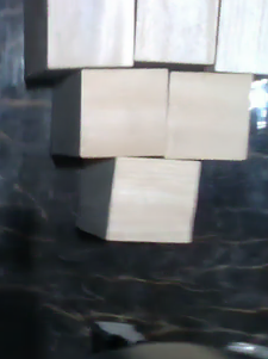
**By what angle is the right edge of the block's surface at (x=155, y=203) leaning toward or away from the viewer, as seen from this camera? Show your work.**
Normal (right, down, forward): (0.42, 0.09, -0.90)
Result: 27° away

